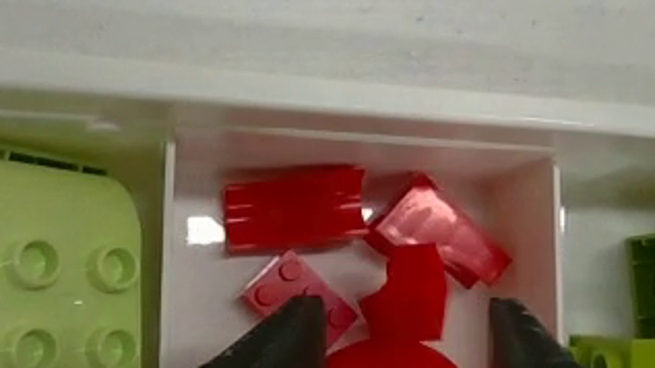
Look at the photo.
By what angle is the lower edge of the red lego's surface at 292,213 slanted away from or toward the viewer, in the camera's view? away from the viewer by 4°
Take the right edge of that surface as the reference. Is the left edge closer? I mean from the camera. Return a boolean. false
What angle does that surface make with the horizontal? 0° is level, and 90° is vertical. 20°
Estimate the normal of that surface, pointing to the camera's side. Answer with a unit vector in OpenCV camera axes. [-0.10, 0.04, -0.99]
